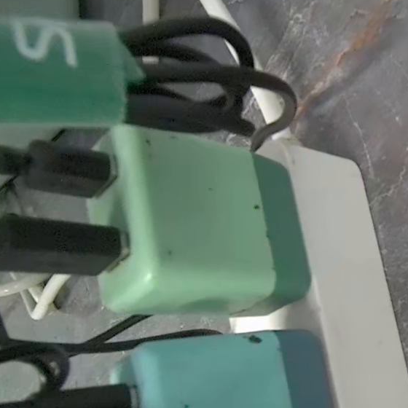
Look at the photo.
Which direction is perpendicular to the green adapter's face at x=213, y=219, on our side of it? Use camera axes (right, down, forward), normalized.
x=0.49, y=-0.43, z=-0.76
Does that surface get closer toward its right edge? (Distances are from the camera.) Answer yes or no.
No
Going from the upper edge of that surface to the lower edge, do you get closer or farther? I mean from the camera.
Closer
